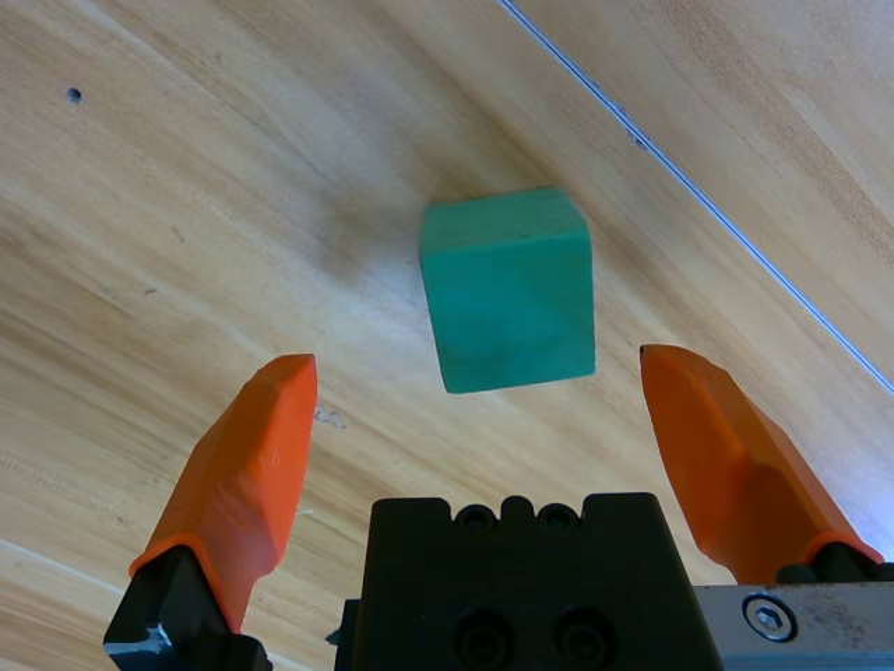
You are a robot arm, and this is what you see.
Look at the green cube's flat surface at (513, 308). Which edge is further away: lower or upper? the lower edge
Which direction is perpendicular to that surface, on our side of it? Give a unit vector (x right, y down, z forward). (0.02, 0.47, -0.88)
